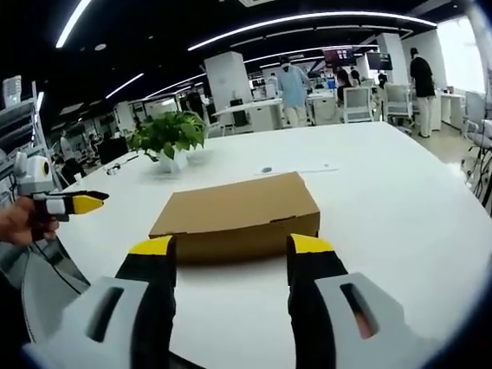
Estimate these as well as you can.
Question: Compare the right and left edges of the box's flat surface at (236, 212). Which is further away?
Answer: The left edge.

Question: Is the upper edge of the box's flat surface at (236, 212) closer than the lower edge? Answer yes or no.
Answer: No.

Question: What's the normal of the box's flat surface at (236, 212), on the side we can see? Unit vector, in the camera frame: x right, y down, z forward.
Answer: [-0.20, -0.86, -0.47]

